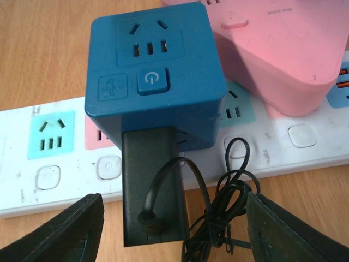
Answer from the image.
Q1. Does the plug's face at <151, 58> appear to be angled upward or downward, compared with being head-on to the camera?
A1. up

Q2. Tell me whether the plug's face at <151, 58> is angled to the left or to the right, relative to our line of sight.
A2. left

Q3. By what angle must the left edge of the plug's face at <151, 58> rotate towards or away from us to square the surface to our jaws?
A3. turn it 4° towards us

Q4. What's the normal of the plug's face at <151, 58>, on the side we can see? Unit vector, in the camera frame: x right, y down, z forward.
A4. x=-0.08, y=-0.39, z=-0.92

